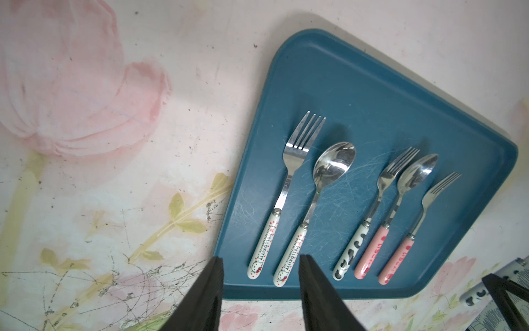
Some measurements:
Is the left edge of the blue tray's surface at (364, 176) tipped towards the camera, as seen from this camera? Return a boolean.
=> true
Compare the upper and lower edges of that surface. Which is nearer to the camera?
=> upper
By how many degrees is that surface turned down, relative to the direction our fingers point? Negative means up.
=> -5
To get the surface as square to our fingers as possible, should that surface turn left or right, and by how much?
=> turn it left by 13°
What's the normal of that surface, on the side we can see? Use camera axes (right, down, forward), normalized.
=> [0.24, 0.38, -0.89]
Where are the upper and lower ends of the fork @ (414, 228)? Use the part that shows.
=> (448, 169) and (382, 285)
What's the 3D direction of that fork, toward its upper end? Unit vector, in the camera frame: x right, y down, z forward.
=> [0.31, -0.92, -0.25]
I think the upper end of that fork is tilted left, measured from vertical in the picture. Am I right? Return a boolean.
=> false
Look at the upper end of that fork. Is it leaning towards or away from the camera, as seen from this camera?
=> towards
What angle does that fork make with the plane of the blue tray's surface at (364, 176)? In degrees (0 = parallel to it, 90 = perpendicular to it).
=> 3°
